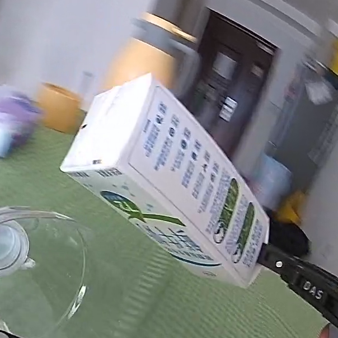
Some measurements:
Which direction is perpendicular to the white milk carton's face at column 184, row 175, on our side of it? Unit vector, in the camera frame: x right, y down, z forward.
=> [0.72, -0.04, -0.69]
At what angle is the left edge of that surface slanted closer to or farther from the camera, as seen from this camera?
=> 49° closer.
